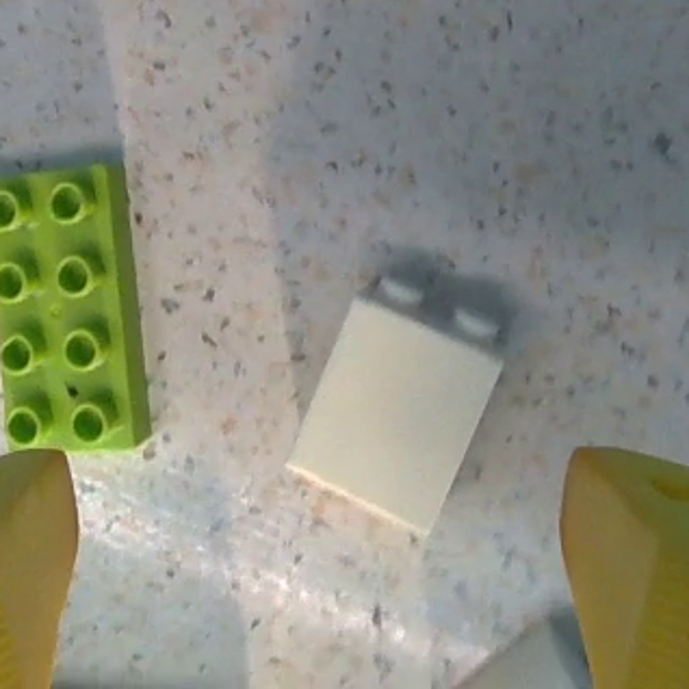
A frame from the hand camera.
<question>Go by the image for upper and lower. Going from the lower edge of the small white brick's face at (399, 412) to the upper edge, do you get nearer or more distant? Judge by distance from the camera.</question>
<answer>nearer</answer>
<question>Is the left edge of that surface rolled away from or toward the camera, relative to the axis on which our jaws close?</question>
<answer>away</answer>
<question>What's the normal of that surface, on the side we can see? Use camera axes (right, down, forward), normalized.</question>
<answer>x=-0.19, y=0.18, z=-0.97</answer>
